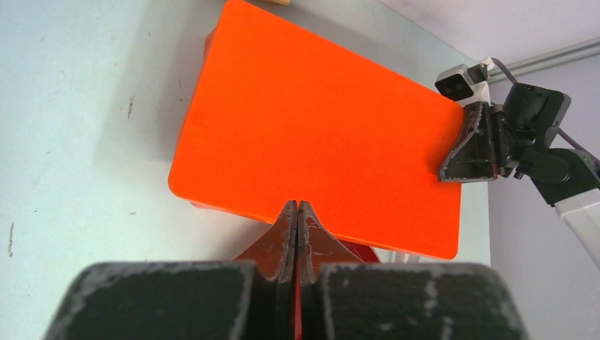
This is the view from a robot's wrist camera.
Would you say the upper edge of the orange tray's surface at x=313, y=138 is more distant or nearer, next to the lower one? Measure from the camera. more distant
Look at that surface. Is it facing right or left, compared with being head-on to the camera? right
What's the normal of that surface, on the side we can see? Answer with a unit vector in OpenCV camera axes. [0.41, -0.11, -0.91]
